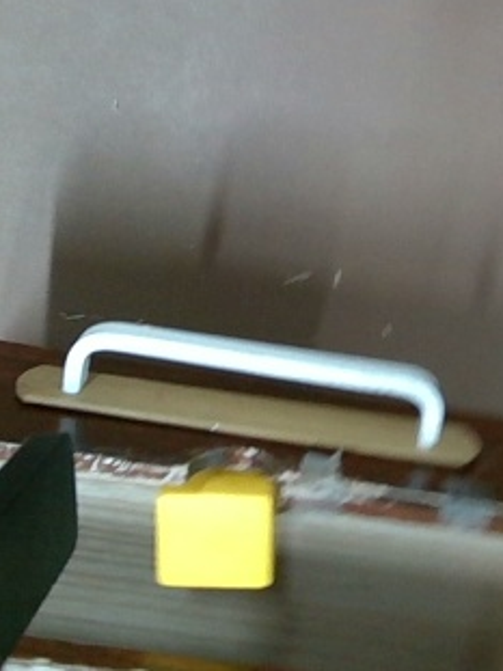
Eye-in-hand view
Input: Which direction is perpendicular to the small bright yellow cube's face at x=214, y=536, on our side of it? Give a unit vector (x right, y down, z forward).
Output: [-0.10, 0.48, -0.87]
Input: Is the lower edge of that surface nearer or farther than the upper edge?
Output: farther
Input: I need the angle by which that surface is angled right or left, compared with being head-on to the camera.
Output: left by 9°
